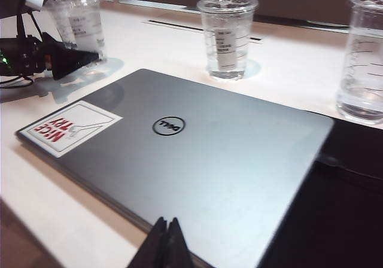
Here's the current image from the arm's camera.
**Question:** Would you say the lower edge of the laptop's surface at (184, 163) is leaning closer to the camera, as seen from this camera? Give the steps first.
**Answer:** Normal (right, down, forward): (-0.07, -0.79, -0.61)
Result: yes

